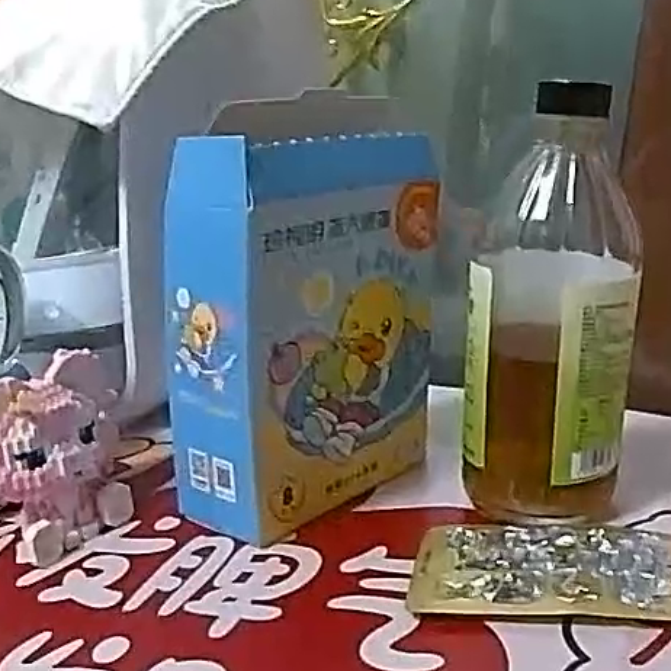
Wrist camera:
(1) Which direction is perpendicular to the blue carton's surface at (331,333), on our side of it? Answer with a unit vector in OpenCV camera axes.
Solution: [0.72, 0.15, -0.68]
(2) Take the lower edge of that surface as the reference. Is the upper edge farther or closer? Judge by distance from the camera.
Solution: closer
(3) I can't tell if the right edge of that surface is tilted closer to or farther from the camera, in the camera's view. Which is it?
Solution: farther
